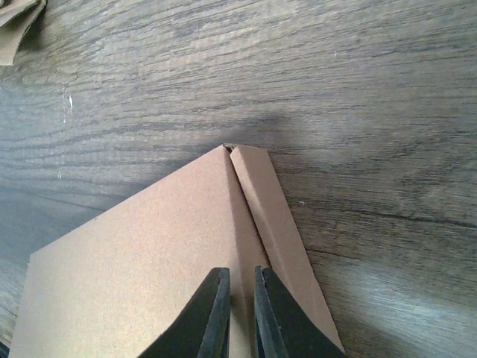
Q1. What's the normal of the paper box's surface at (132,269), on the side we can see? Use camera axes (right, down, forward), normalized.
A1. [-0.62, -0.27, -0.74]

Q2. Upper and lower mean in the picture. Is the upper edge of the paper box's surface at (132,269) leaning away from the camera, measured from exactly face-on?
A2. yes

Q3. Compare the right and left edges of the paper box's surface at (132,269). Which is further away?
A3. left

